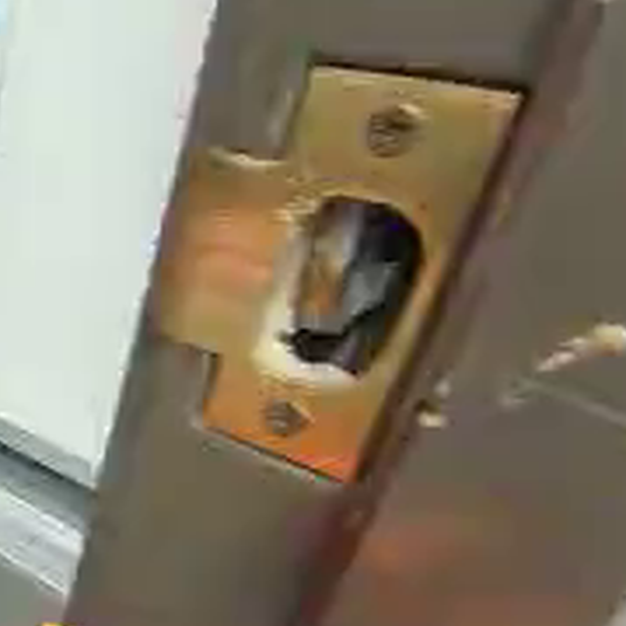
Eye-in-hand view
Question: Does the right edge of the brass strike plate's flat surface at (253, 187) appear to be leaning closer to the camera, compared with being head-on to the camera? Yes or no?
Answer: yes

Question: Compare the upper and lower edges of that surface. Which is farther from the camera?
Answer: lower

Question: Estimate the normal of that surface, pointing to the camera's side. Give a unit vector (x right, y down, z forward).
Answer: x=-0.42, y=0.22, z=-0.88

